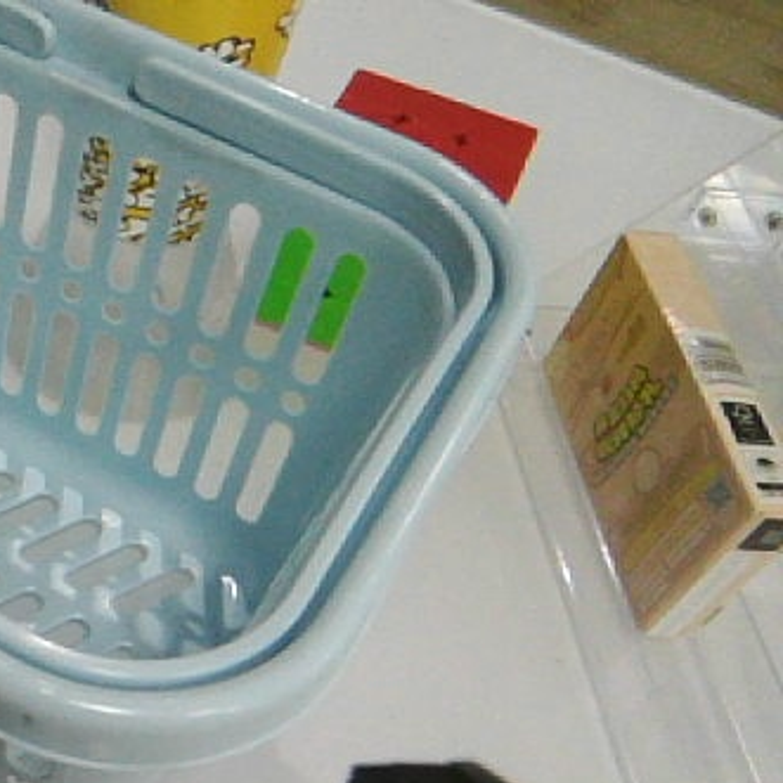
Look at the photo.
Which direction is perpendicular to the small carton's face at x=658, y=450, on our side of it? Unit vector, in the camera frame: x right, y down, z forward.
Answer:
x=-0.93, y=-0.08, z=-0.37
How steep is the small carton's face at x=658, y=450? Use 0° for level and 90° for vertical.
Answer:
89 degrees.
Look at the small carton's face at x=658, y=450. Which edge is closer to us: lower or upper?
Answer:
Lower.
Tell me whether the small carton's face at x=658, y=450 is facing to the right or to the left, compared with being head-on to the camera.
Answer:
Left.
